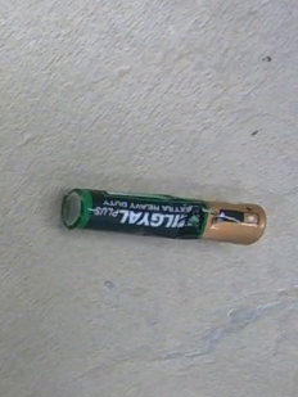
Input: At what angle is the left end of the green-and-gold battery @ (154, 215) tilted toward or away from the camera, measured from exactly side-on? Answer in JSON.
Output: {"direction": "toward", "degrees": 35}
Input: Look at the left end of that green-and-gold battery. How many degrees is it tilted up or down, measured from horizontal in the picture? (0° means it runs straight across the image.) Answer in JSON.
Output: {"direction": "up", "degrees": 7}
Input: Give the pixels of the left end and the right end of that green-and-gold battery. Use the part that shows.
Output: (62, 204) and (265, 228)
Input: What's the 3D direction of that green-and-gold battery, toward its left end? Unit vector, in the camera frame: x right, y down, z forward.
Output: [-0.82, -0.14, -0.55]
